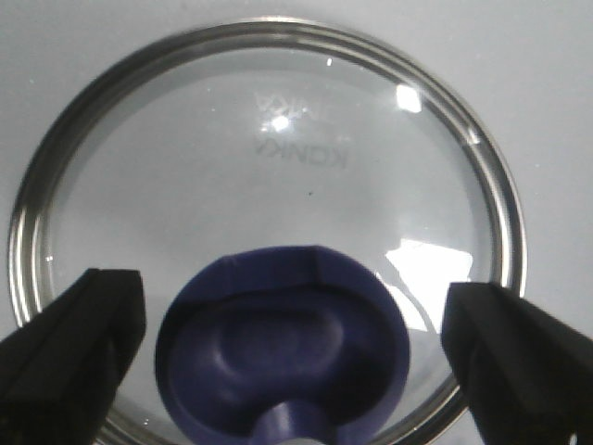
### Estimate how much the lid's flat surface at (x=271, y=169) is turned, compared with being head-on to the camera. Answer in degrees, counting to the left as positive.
-1

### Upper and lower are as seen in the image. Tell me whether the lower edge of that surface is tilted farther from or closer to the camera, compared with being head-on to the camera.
Farther

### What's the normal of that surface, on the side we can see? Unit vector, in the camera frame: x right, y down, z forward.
x=0.07, y=0.26, z=-0.96

